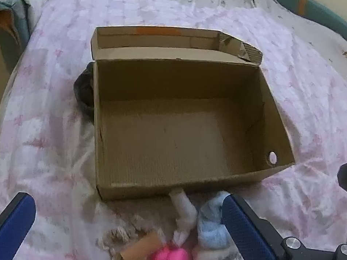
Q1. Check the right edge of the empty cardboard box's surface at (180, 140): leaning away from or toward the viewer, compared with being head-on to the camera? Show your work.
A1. Normal (right, down, forward): [0.23, -0.48, -0.85]
Result: away

